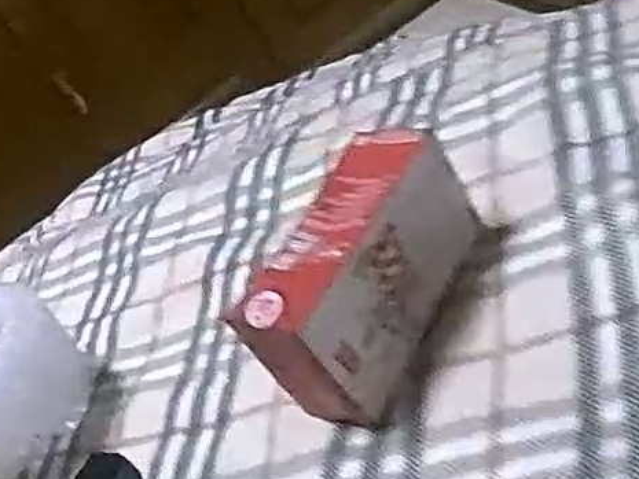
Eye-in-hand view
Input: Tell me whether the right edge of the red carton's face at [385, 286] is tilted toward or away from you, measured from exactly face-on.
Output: away
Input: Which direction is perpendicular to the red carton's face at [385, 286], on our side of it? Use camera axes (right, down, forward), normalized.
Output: x=0.70, y=0.03, z=-0.72
